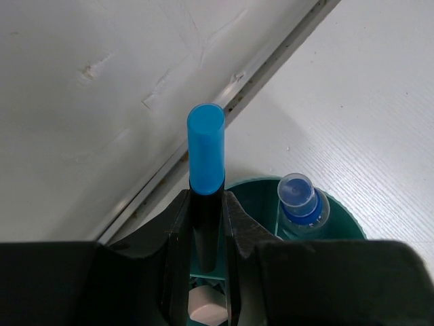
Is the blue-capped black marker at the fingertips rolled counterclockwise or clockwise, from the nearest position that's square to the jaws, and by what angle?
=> Clockwise by 2°
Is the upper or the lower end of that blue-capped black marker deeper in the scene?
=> Lower
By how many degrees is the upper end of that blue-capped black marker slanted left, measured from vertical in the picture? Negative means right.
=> 0
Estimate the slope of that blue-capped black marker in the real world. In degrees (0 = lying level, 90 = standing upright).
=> 40°
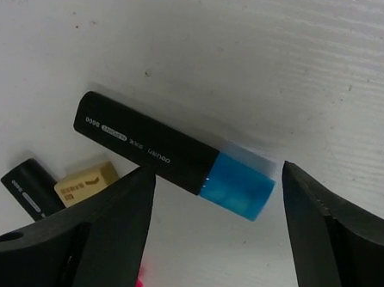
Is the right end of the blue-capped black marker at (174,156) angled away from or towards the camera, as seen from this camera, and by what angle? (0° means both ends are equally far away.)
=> Towards by 7°
